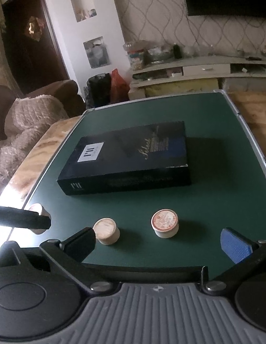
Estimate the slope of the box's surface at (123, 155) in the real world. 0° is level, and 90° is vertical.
2°.
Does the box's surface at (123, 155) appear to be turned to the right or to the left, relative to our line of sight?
Left.
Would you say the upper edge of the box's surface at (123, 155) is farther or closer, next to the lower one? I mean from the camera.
Farther.
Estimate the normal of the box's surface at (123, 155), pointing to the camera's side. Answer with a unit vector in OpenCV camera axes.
[-0.27, -0.72, -0.64]
